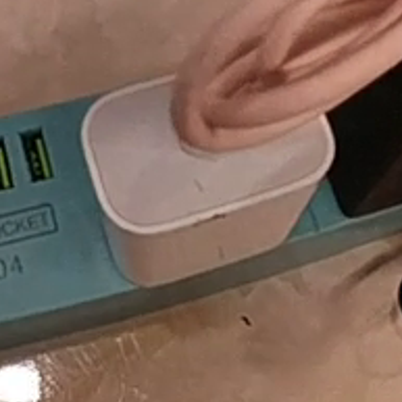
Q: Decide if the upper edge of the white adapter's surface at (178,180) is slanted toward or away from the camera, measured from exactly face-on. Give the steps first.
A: Normal (right, down, forward): [-0.02, -0.26, -0.97]
Result: away from the camera
